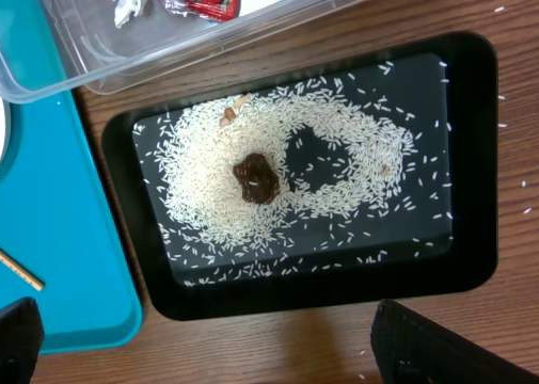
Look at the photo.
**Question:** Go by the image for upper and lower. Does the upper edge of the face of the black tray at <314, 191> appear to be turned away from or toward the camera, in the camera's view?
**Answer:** toward

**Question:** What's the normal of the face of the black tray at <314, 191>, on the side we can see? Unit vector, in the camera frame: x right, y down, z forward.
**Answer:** x=0.02, y=0.32, z=-0.95

